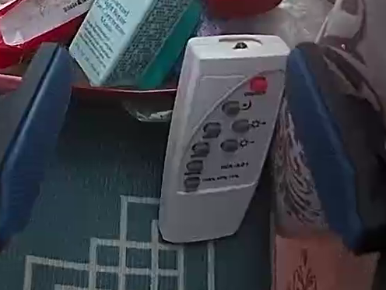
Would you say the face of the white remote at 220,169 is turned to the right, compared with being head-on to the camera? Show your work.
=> Normal (right, down, forward): (0.29, 0.63, -0.72)
Result: yes
